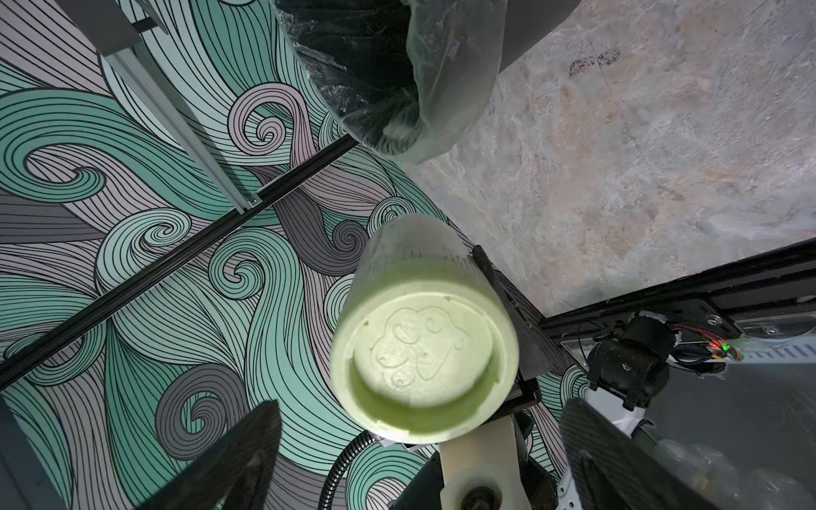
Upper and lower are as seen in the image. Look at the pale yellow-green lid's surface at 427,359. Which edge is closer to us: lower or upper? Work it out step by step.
Normal (right, down, forward): [0.04, 0.33, -0.94]
Result: Upper.
